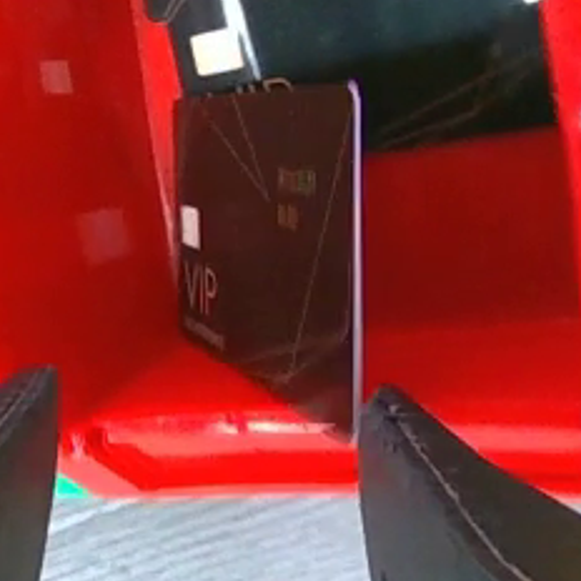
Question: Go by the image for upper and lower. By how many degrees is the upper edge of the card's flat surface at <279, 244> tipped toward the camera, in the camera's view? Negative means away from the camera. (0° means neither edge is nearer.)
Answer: -3

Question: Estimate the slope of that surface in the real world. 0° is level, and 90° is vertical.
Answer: 30°

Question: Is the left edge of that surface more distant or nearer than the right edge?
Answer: More distant

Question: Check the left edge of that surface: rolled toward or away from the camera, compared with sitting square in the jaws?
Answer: Away from the camera

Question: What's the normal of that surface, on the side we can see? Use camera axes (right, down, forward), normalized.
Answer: [-0.80, -0.01, -0.60]

